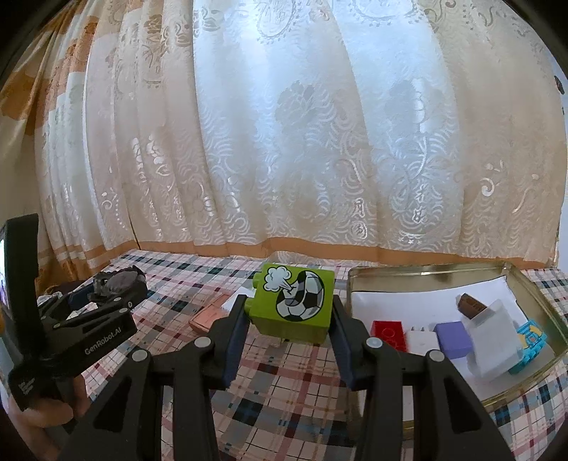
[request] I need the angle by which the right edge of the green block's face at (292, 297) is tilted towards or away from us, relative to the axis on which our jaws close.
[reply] 6° towards
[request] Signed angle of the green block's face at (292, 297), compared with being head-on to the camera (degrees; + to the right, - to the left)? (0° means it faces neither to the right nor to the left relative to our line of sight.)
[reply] -5
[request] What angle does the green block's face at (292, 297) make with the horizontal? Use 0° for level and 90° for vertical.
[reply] 25°
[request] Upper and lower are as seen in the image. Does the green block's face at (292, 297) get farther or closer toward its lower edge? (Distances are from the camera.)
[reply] Closer
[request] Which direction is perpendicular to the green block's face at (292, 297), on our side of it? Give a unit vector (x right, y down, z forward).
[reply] [-0.10, -0.69, -0.72]
